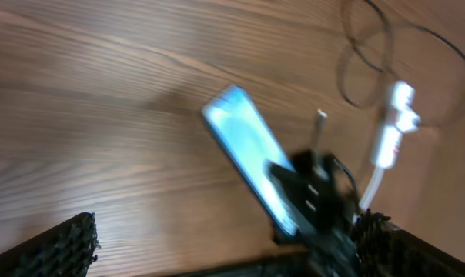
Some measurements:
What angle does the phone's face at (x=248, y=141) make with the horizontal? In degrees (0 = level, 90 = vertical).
32 degrees
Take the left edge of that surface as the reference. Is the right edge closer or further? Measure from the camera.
further
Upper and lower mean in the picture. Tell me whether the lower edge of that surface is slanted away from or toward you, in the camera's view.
toward me
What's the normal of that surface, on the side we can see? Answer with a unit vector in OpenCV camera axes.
(0.68, -0.25, -0.69)
